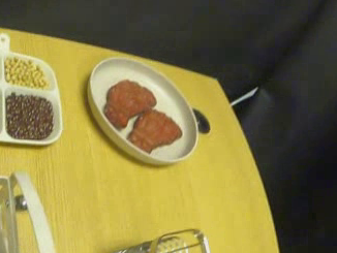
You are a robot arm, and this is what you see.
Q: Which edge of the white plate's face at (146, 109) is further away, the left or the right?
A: right
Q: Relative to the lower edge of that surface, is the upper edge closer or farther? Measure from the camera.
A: farther
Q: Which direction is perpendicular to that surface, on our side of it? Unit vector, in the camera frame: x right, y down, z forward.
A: x=0.62, y=-0.54, z=-0.56
